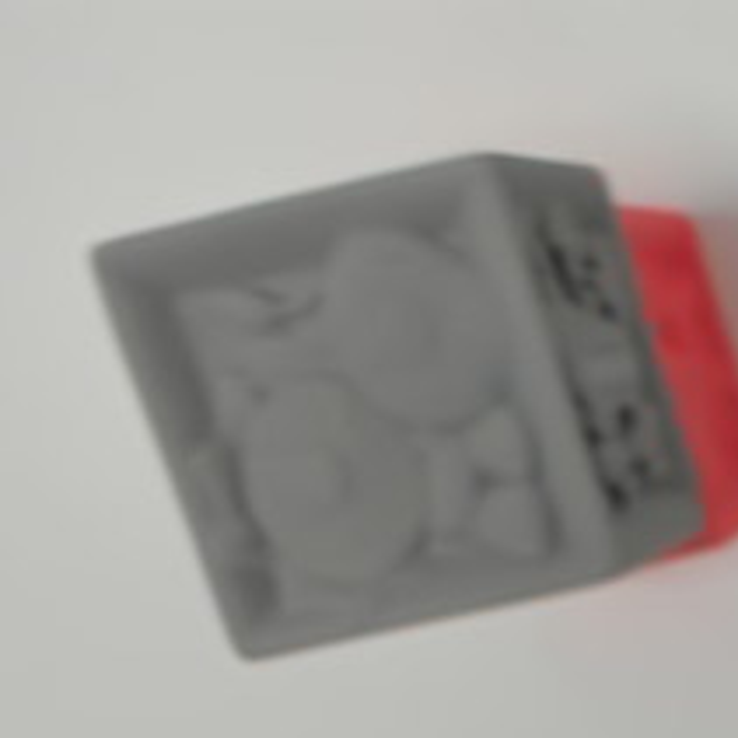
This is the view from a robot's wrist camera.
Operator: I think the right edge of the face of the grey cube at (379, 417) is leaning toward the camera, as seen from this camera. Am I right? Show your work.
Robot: Normal (right, down, forward): x=-0.40, y=0.06, z=-0.91
Result: Yes.
